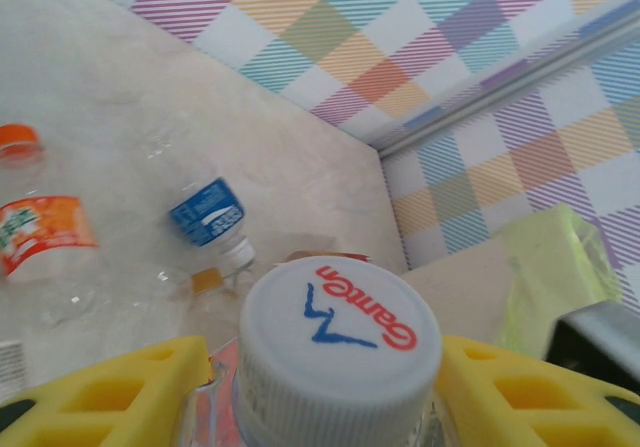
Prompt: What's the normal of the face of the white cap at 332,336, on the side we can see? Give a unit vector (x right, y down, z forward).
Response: x=0.10, y=-0.85, z=-0.52

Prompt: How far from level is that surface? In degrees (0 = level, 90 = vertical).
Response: 49 deg

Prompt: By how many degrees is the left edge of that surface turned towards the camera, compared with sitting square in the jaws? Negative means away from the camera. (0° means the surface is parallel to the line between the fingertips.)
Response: 6

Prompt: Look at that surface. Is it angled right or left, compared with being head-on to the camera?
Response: Right

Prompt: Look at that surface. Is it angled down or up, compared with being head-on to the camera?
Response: Up

